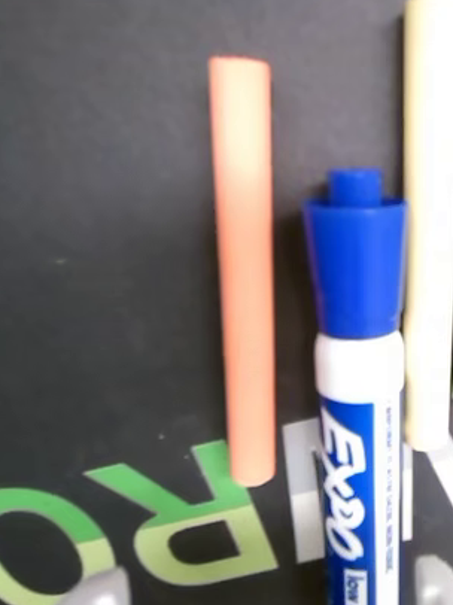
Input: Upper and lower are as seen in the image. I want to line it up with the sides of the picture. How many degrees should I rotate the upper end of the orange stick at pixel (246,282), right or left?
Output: turn it 2° right
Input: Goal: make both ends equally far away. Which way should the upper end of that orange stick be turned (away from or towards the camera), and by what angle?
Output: turn it 19° away from the camera
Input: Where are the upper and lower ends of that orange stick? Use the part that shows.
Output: (237,57) and (253,486)
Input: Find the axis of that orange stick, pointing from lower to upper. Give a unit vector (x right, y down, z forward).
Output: (-0.04, -0.95, -0.32)
